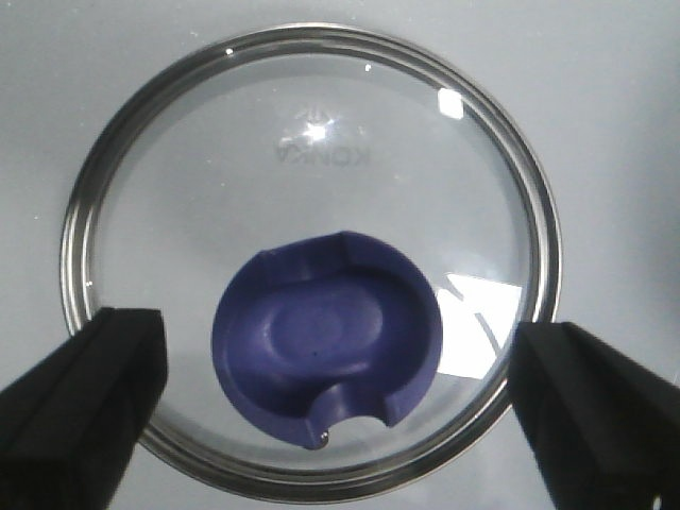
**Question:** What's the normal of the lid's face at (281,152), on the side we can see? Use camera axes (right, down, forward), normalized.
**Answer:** [0.07, 0.24, -0.97]

